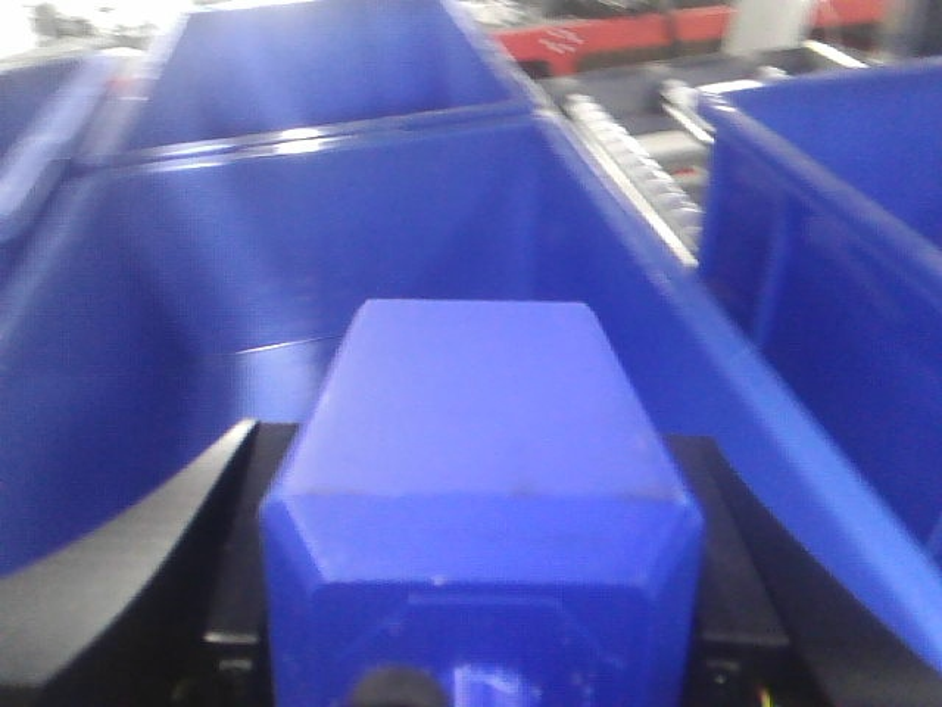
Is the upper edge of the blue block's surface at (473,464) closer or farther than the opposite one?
farther
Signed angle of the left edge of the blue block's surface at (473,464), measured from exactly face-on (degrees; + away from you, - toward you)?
-3
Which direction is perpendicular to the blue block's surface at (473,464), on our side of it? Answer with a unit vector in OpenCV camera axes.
(0.02, -0.89, -0.45)
